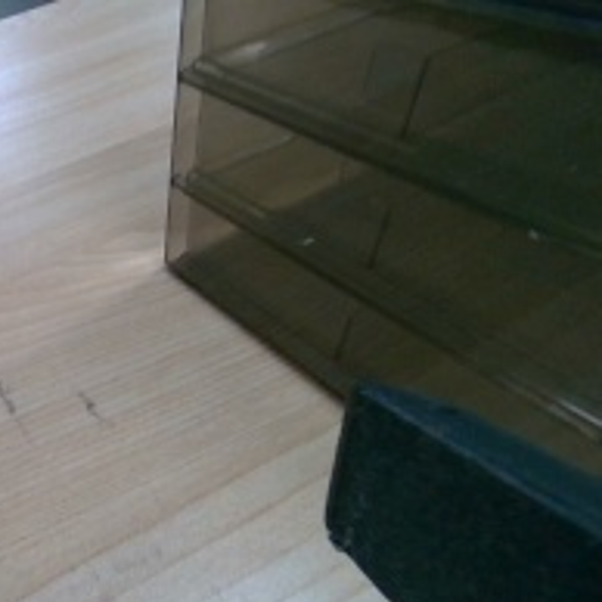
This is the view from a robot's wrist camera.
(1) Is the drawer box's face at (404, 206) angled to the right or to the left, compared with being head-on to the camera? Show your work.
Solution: Normal (right, down, forward): [-0.68, 0.38, -0.63]
Result: To the left
